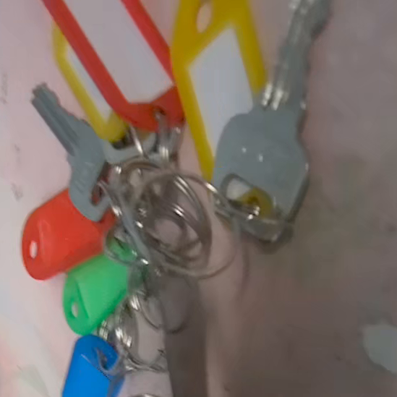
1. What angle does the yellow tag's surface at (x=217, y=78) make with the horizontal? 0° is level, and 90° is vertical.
10 degrees
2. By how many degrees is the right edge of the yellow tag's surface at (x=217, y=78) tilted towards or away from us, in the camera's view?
35 degrees towards us
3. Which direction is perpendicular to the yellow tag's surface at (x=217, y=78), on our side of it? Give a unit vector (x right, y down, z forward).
[-0.59, 0.00, -0.81]
